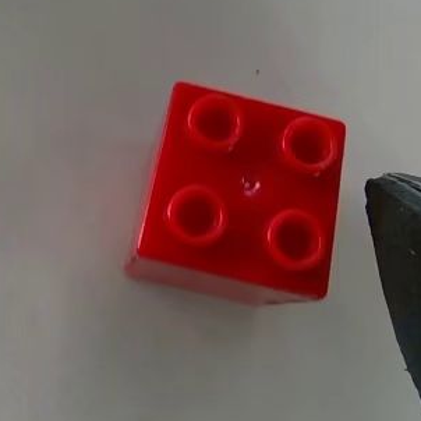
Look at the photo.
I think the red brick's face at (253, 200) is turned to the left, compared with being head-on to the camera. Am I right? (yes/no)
No
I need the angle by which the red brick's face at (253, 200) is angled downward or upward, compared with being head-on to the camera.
Upward by 13°
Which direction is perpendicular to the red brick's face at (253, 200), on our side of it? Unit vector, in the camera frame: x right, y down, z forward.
[0.14, -0.20, -0.97]
